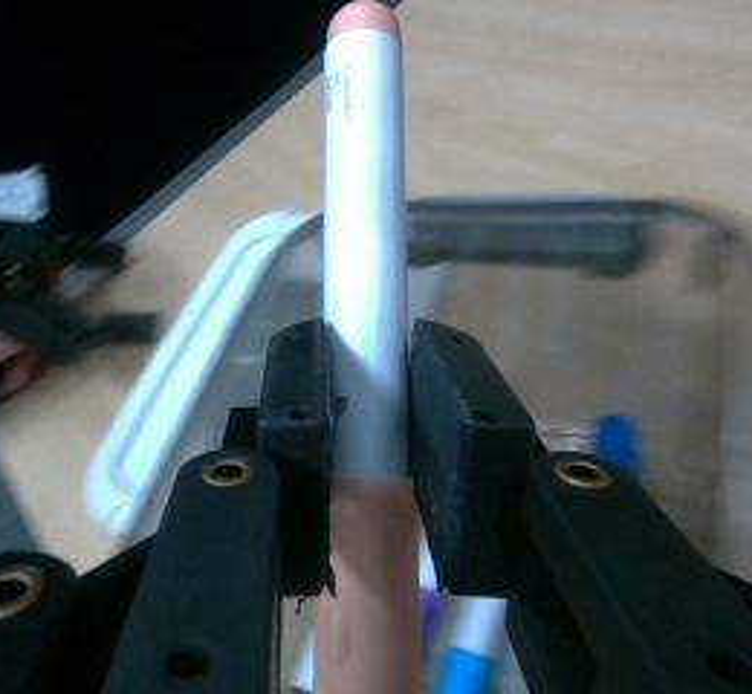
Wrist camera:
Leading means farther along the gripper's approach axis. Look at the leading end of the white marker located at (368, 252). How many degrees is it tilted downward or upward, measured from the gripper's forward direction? 59 degrees upward
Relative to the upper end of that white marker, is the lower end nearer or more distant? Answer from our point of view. nearer
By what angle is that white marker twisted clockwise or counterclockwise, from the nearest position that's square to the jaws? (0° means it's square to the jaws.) 0 degrees
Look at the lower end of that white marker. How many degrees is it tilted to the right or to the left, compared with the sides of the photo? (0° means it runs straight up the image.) 1 degree to the right
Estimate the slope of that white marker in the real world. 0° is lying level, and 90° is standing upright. 22 degrees
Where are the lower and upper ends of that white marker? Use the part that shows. (374, 478) and (362, 3)
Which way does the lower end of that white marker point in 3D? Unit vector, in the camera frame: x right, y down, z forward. x=0.03, y=0.97, z=-0.23
